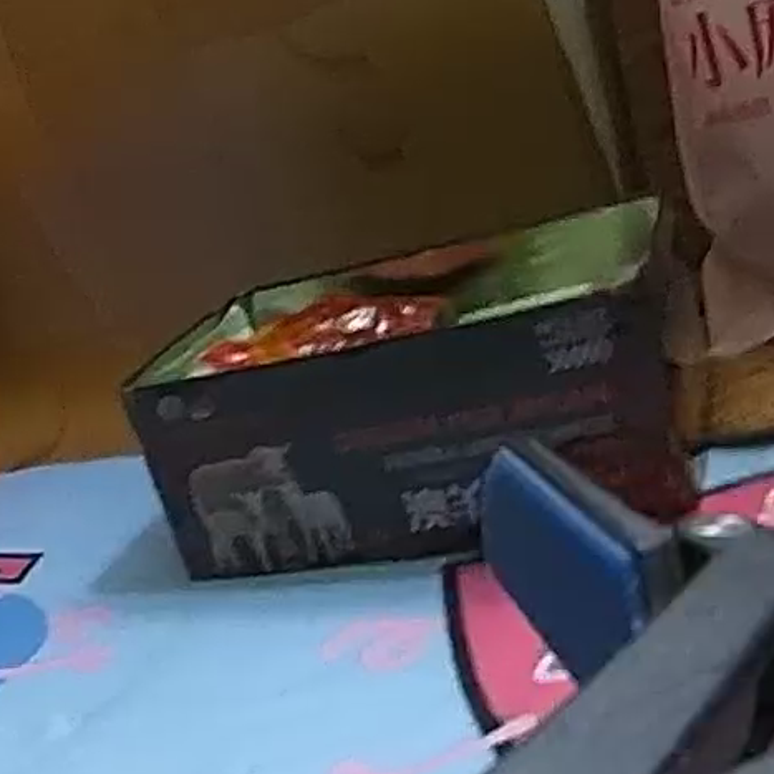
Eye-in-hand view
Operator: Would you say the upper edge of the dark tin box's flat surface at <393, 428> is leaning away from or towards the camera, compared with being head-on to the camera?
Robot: towards
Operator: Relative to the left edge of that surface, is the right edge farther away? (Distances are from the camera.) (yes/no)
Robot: no
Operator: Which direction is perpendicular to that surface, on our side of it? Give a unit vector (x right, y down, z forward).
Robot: x=-0.28, y=0.39, z=-0.88
